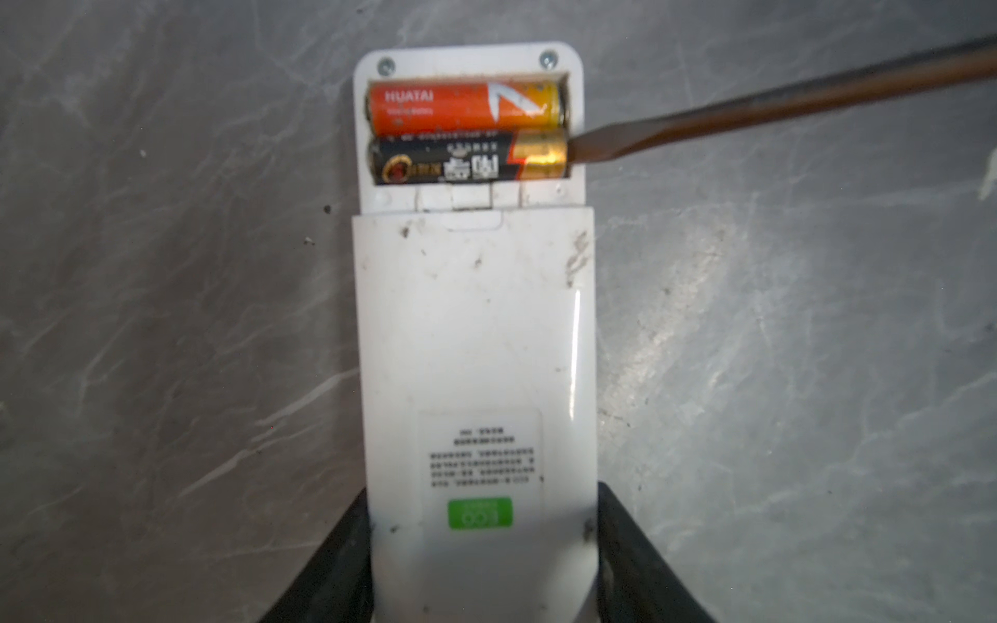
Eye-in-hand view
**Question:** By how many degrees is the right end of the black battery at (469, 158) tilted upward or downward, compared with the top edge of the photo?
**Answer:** upward by 4 deg

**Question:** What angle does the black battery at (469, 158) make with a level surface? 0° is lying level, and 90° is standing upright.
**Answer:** 3 deg

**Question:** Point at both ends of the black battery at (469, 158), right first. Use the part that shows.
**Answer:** (567, 152) and (369, 164)

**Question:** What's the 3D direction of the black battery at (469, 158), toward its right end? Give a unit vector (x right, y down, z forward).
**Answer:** (1.00, -0.05, 0.02)

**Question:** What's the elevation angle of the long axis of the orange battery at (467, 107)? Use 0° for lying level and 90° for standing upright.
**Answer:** 5 deg

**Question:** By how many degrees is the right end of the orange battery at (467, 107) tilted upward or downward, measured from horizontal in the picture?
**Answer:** upward by 3 deg

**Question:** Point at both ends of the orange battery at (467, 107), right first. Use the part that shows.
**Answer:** (566, 101) and (367, 112)

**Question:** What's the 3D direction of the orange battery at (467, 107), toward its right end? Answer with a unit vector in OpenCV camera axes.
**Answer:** (1.00, -0.06, 0.04)

